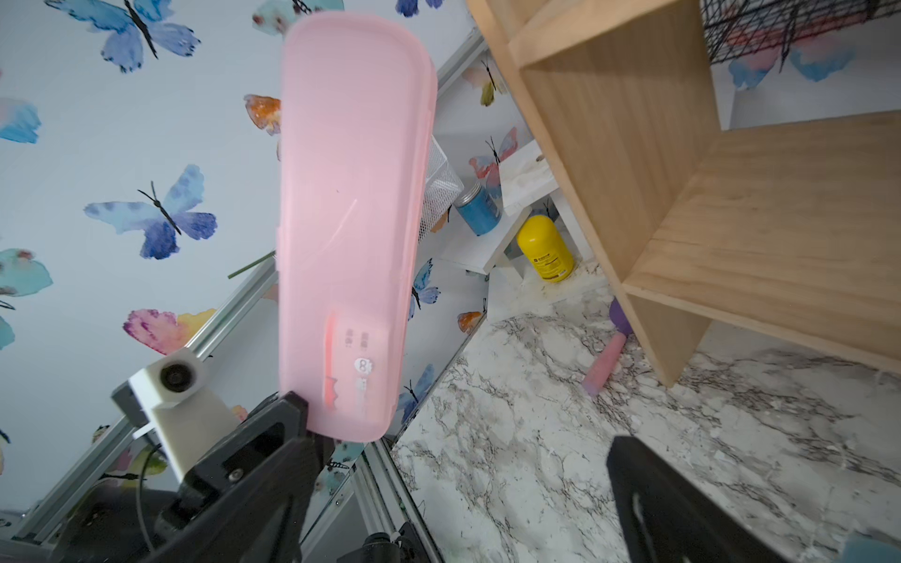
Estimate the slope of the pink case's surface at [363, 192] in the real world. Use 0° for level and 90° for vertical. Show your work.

Normal (right, down, forward): x=-0.09, y=0.29, z=-0.95
Up: x=-0.59, y=-0.61, z=-0.53
Result: 68°.

